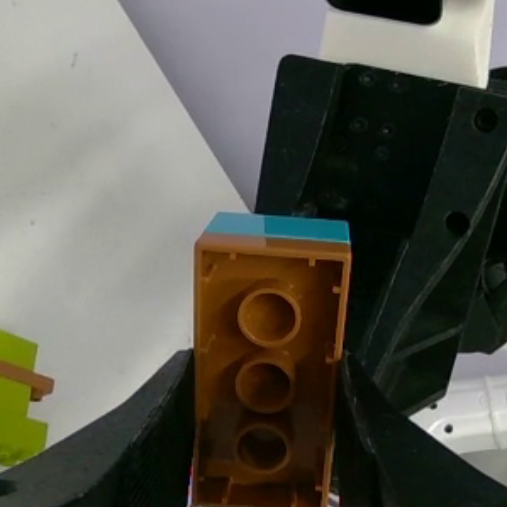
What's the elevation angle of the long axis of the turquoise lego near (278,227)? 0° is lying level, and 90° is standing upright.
57°
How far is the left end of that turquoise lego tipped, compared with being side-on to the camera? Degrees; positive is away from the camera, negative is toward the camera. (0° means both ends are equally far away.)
5
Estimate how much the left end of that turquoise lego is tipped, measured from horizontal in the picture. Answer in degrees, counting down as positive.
-4
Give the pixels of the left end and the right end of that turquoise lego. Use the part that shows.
(206,222) and (349,232)
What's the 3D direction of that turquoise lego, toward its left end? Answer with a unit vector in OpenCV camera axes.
[-0.99, -0.07, 0.12]
